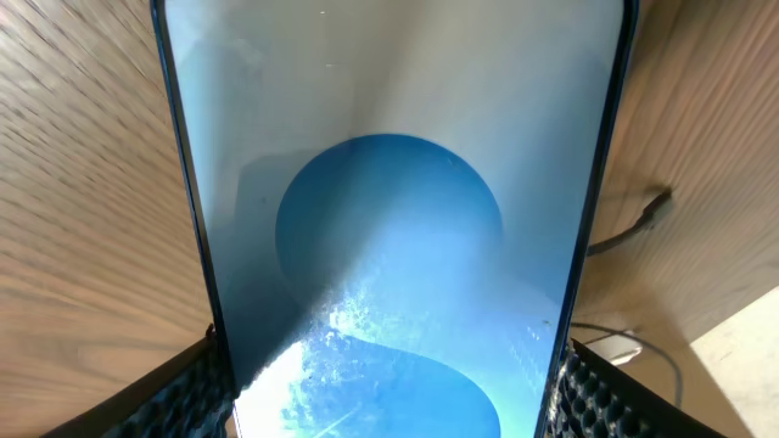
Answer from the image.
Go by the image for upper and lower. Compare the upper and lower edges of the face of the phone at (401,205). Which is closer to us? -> the upper edge
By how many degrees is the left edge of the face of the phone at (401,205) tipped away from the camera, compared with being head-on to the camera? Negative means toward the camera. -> 0
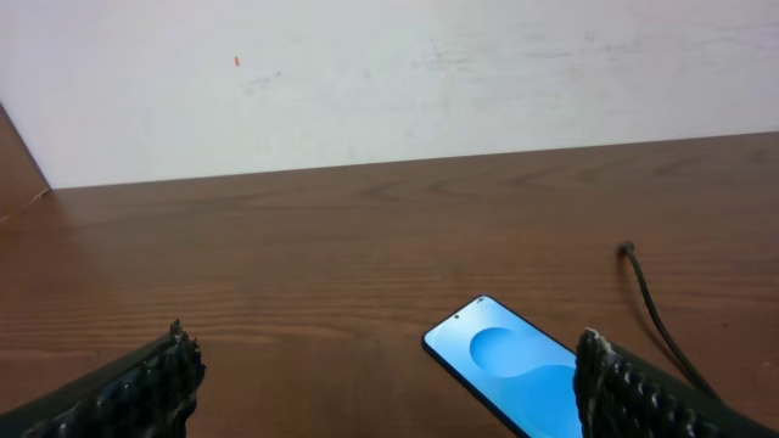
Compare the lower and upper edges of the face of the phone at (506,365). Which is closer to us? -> the lower edge
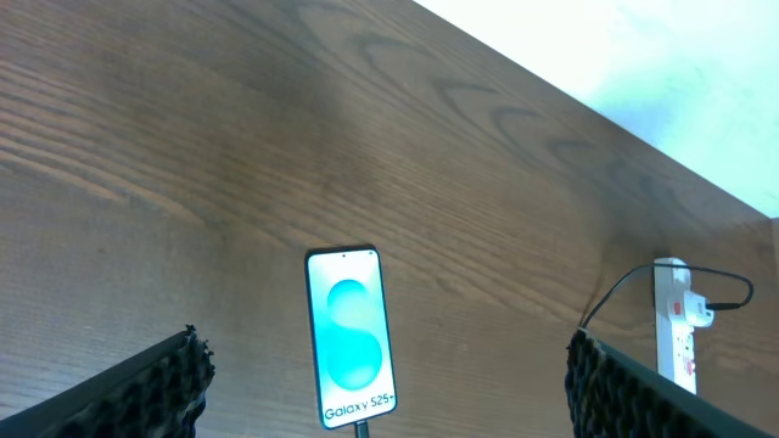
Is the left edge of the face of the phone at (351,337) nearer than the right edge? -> yes
